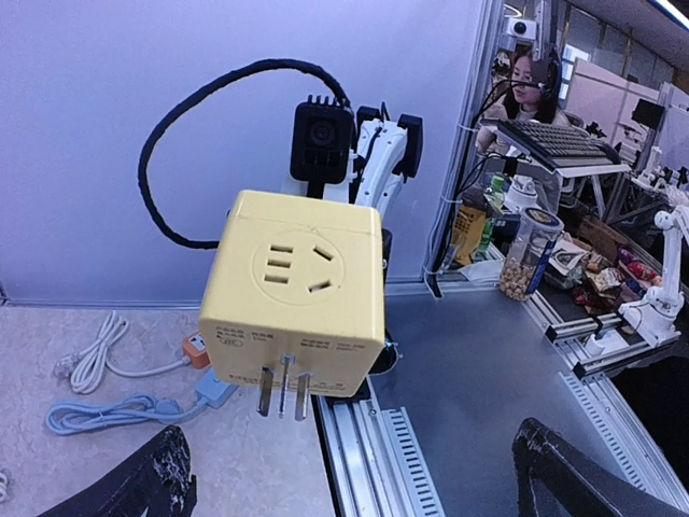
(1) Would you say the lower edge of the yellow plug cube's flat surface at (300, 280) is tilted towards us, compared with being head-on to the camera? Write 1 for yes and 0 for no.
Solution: 1
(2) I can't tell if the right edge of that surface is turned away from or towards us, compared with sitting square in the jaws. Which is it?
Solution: away
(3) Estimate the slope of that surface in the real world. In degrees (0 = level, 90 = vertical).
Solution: 22 deg
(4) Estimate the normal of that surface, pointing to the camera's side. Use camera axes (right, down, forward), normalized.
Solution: x=0.17, y=-0.57, z=-0.81
